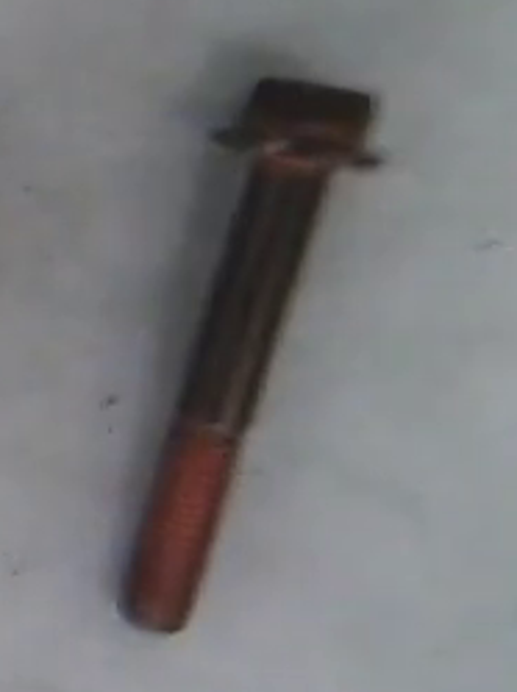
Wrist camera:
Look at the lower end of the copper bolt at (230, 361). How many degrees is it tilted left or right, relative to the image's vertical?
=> 17° left.
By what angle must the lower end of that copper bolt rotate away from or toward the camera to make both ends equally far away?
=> Turn it 8° toward the camera.
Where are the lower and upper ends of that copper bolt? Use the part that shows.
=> (147, 628) and (317, 84)
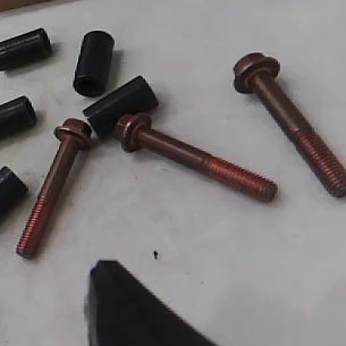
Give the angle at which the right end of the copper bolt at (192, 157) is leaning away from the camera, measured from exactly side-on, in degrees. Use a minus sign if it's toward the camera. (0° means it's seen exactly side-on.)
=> -26
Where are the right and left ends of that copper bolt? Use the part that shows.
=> (275, 194) and (117, 124)
